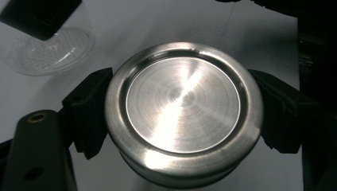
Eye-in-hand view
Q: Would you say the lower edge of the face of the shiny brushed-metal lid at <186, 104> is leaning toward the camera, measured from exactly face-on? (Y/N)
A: Y
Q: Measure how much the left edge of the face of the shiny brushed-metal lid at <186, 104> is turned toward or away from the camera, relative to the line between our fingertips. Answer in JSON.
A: {"direction": "away", "degrees": 2}
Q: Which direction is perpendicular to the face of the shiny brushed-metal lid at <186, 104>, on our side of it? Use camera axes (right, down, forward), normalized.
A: (-0.04, -0.52, -0.85)
